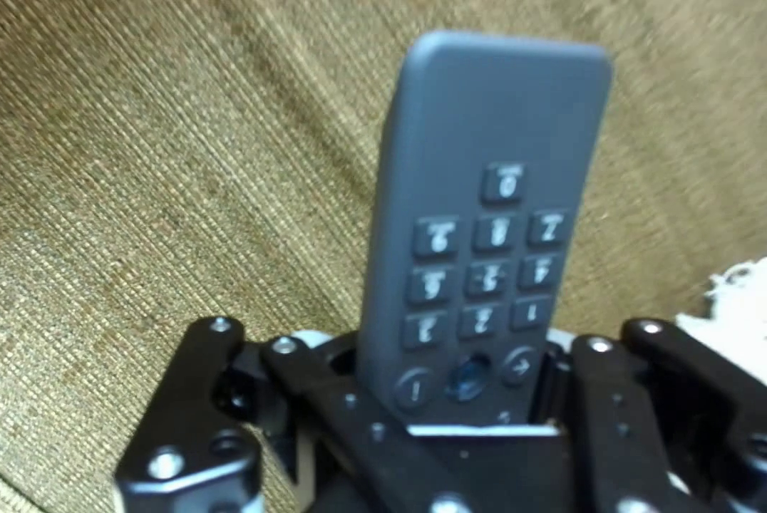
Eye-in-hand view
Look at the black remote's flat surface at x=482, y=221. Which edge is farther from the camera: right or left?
The right edge.
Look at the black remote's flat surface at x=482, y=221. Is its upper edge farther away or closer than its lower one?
Closer.
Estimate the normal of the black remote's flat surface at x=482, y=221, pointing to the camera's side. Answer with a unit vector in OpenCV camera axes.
x=0.36, y=0.37, z=-0.86
